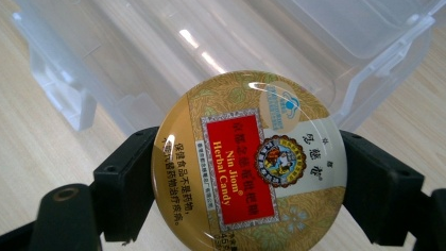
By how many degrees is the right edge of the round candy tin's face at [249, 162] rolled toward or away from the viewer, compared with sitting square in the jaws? Toward the viewer by 1 deg.
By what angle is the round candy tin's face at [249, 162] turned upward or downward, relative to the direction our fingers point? Upward by 22 deg.
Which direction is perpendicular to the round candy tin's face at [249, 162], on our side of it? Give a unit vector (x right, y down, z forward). (0.00, -0.07, -1.00)
